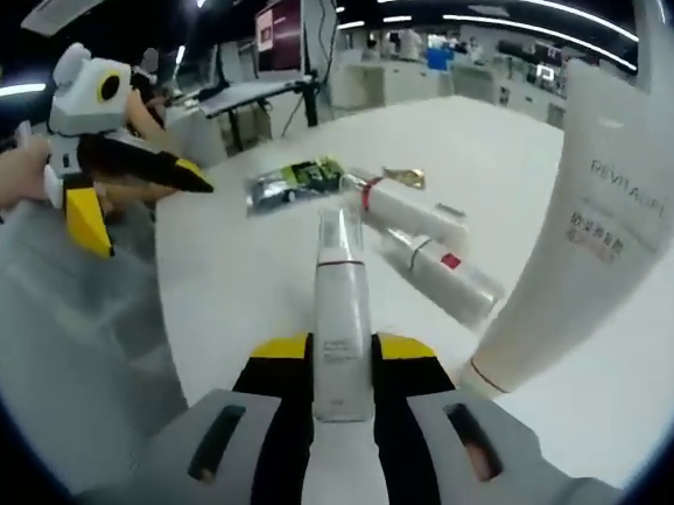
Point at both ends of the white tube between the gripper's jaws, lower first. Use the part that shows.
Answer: (341, 421) and (340, 209)
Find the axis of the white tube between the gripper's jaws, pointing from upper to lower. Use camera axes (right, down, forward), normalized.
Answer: [0.00, 0.84, -0.54]
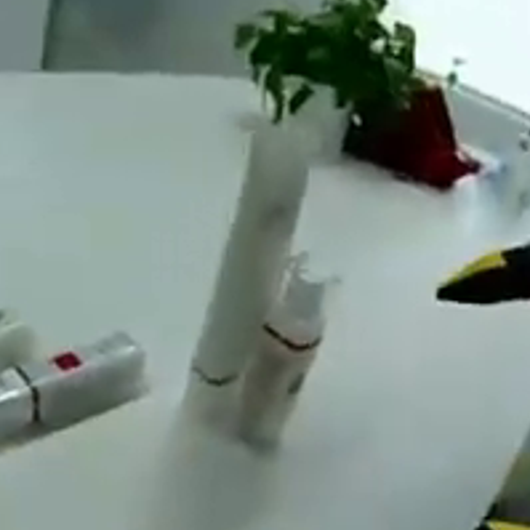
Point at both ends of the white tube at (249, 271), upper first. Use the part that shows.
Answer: (293, 125) and (200, 416)
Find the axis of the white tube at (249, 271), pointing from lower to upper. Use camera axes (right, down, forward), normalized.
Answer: [0.29, -0.88, -0.36]
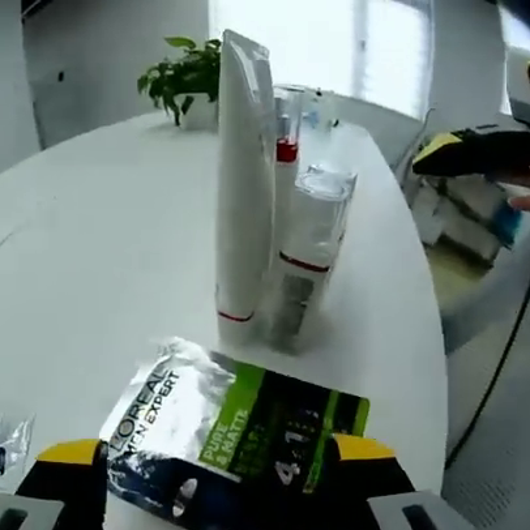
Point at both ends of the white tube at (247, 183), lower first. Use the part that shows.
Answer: (235, 342) and (251, 31)
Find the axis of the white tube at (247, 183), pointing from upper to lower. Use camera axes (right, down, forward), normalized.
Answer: [-0.12, 0.79, 0.60]
